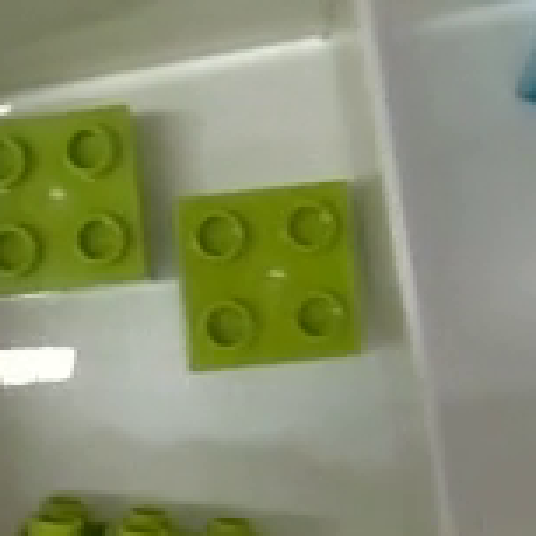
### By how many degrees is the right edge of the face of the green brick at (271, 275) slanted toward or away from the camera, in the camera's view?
2° toward

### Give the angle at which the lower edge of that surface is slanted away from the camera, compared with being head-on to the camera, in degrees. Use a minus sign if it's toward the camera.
0

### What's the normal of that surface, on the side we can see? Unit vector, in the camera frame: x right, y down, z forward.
[-0.04, -0.01, -1.00]

